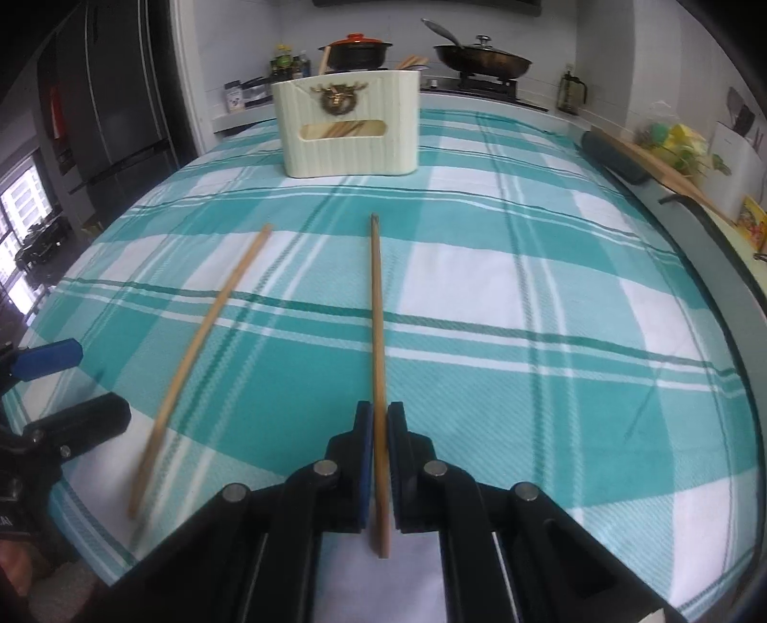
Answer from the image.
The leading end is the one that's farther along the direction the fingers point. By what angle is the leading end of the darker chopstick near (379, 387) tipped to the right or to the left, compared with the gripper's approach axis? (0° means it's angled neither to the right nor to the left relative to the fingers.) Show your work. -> Ends: upper (374, 213); lower (384, 558)
Axis, lower to upper (right, down, forward): x=-0.03, y=-0.73, z=0.68
Fingers: x=-0.02, y=-0.19, z=0.98
Result: left by 2°
